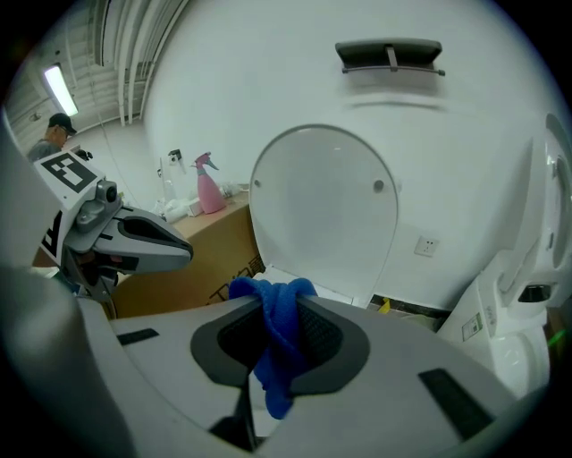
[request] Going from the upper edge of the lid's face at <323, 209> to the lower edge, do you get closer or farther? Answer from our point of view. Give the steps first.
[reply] Normal (right, down, forward): x=-0.59, y=0.40, z=-0.70
Result: Farther
